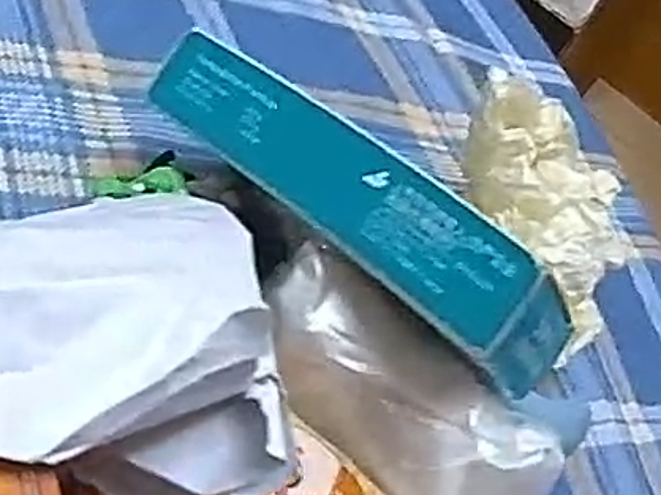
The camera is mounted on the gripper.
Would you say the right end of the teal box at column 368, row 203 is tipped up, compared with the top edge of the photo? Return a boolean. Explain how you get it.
Ends: right column 560, row 356; left column 165, row 62
Result: false
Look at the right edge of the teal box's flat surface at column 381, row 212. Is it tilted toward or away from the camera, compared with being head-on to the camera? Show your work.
Normal (right, down, forward): x=-0.36, y=-0.22, z=-0.91
Result: toward the camera
